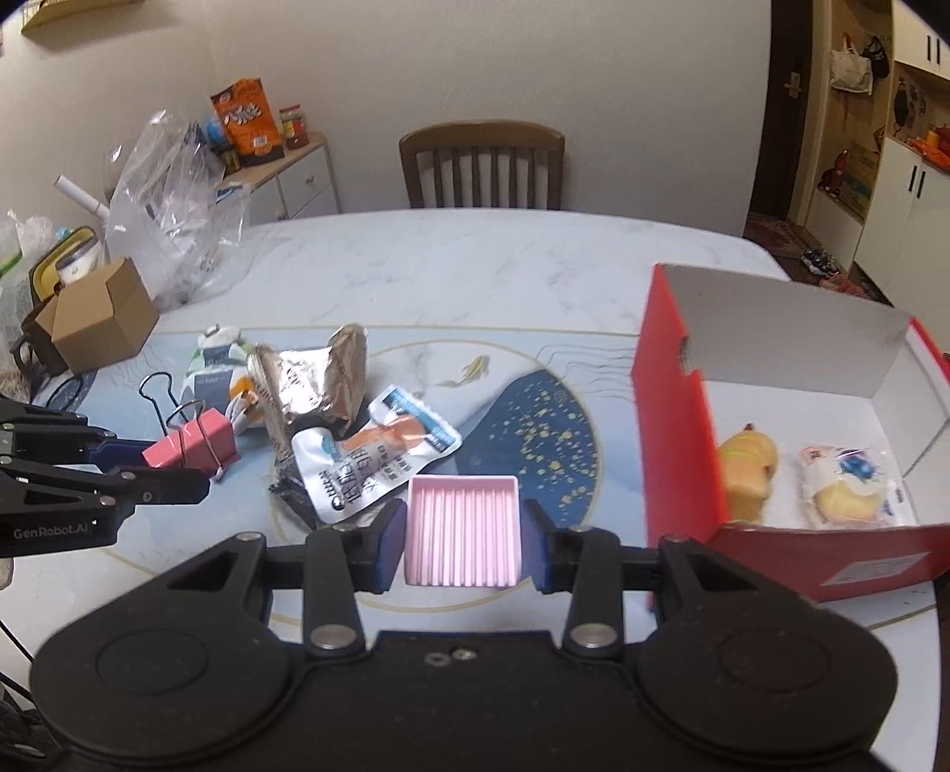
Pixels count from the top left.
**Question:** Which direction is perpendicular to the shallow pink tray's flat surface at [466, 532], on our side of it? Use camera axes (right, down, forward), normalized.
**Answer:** x=0.04, y=-0.57, z=-0.82

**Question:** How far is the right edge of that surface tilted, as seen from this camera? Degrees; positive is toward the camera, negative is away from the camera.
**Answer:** -2

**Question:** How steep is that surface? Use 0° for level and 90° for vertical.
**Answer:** 13°

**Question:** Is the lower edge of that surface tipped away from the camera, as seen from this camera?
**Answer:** No

